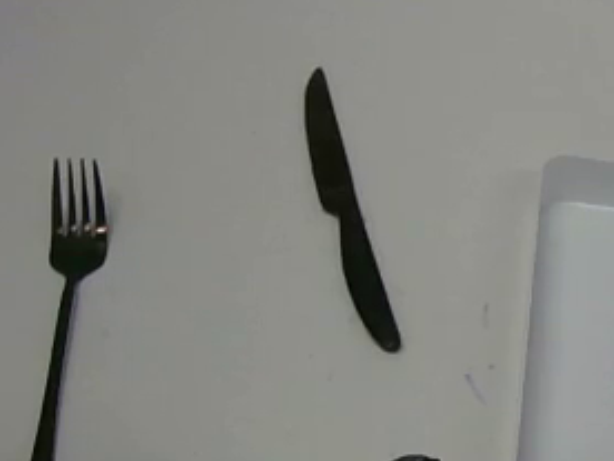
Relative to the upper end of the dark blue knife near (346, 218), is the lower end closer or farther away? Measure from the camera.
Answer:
closer
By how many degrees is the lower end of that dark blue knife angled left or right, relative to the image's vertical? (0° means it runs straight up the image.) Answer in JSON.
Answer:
{"direction": "right", "degrees": 16}
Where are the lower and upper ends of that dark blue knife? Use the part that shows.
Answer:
(387, 353) and (304, 72)
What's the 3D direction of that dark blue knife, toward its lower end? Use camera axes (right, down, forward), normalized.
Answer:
x=0.15, y=0.70, z=-0.69
